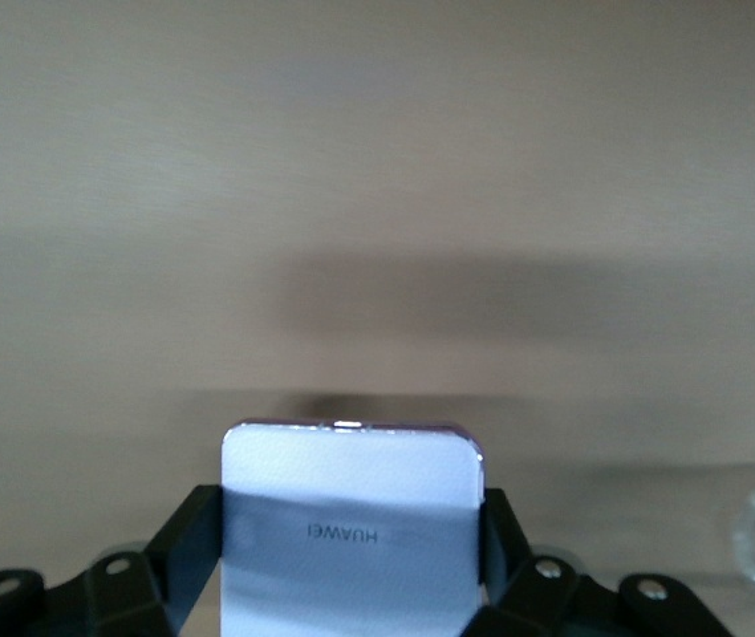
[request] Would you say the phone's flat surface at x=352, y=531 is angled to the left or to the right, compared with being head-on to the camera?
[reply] left
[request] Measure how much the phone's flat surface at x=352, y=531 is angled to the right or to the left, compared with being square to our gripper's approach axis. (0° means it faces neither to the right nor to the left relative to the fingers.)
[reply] 7° left
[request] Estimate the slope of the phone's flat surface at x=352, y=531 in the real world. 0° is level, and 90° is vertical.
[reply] 14°
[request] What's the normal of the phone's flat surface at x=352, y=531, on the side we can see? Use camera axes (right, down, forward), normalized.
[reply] (-0.13, -0.04, -0.99)
